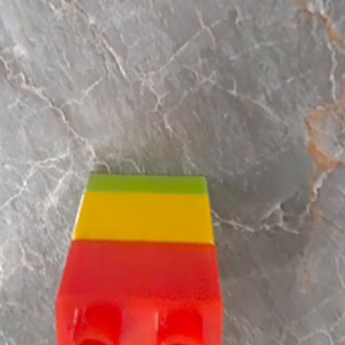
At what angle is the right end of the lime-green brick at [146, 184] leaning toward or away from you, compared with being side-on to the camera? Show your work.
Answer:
Ends: right [206, 186]; left [87, 182]
Axis, left to right (right, down, forward): (1.00, 0.02, 0.06)
Result: 1 degree away
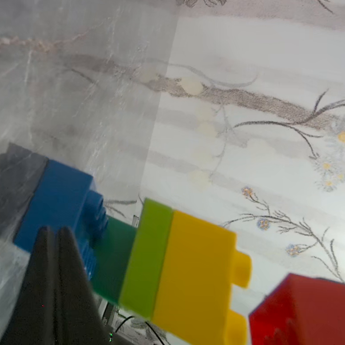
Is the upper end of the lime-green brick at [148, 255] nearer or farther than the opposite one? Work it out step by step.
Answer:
Ends: upper [160, 203]; lower [134, 313]
Axis, lower to upper (right, down, forward): (0.26, -0.90, 0.36)
Result: farther
